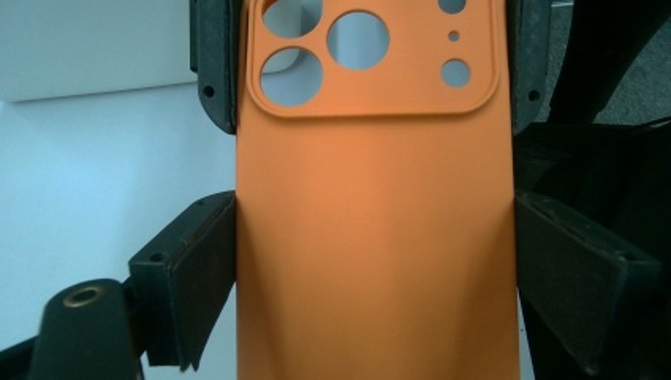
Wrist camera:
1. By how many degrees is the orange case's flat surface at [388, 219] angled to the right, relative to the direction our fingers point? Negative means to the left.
-1
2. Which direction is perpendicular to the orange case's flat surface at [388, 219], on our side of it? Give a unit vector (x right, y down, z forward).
(-0.01, -0.07, -1.00)
